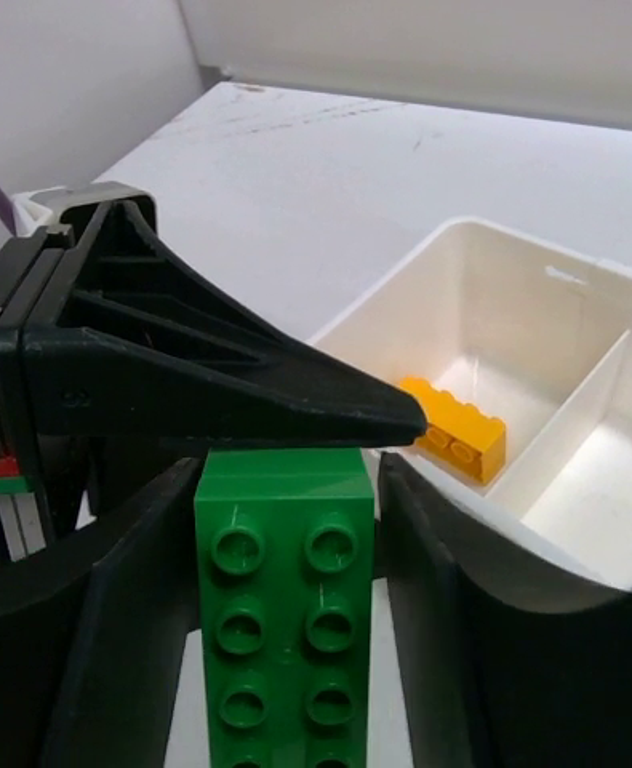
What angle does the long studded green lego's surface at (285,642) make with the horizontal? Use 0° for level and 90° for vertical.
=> 54 deg
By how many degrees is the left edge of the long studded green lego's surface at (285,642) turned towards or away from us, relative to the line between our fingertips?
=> 1 deg towards us
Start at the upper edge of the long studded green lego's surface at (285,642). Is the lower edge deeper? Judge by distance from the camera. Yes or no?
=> yes
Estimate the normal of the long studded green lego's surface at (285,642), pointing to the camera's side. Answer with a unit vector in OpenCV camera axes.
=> (0.02, 0.20, -0.98)
